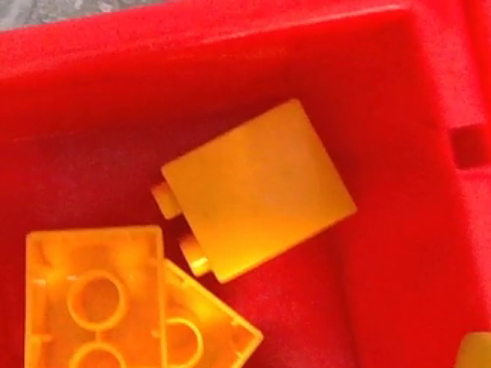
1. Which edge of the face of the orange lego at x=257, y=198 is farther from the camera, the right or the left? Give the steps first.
Normal (right, down, forward): x=0.13, y=-0.01, z=-0.99
Result: the right edge
